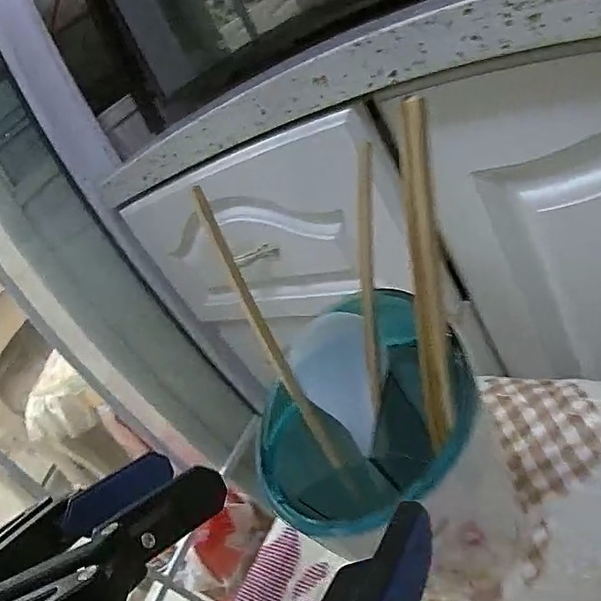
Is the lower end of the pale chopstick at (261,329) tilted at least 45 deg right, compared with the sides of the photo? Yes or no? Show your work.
Ends: lower (341,468); upper (194,185)
Result: No.
